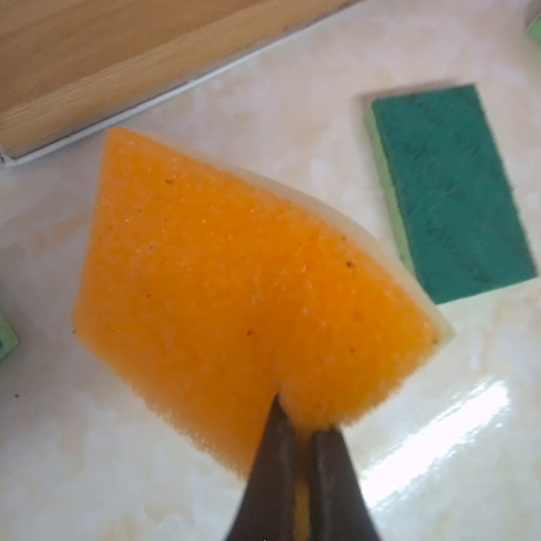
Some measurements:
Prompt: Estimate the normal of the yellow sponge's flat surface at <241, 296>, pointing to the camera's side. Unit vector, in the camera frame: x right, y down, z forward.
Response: [-0.49, 0.05, -0.87]

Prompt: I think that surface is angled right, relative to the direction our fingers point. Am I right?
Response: no

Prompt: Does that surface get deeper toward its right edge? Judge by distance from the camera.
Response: no

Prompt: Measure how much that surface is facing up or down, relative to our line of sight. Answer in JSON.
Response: {"direction": "down", "degrees": 7}

